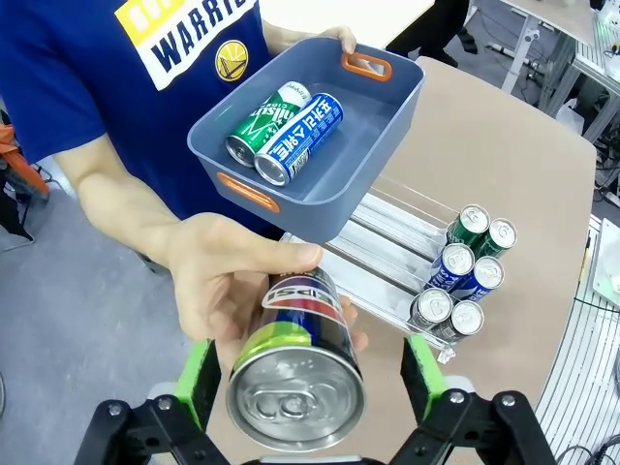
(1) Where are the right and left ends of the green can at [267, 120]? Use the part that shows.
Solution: [304, 86] and [231, 155]
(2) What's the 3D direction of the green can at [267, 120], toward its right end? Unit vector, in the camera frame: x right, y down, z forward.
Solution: (0.56, -0.74, 0.36)
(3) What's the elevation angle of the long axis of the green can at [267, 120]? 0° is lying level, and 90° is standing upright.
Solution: 3 degrees
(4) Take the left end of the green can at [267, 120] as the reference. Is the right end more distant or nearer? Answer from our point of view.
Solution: More distant
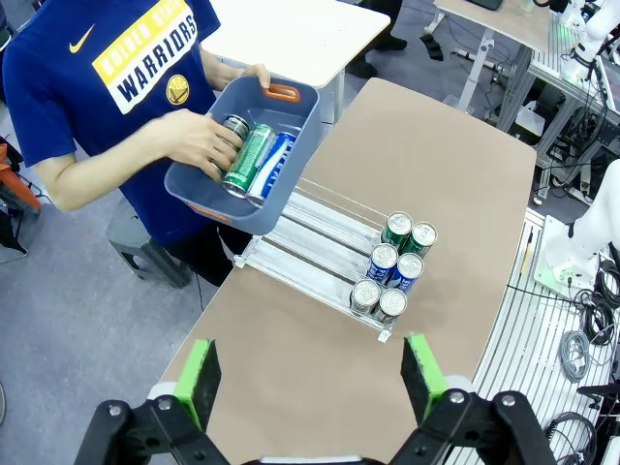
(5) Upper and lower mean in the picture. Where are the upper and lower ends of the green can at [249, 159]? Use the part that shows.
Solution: [268, 125] and [231, 193]
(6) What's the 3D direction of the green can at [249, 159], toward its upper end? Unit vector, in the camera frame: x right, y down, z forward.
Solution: (0.35, -0.87, 0.34)
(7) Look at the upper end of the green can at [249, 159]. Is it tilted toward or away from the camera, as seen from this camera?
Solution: Away
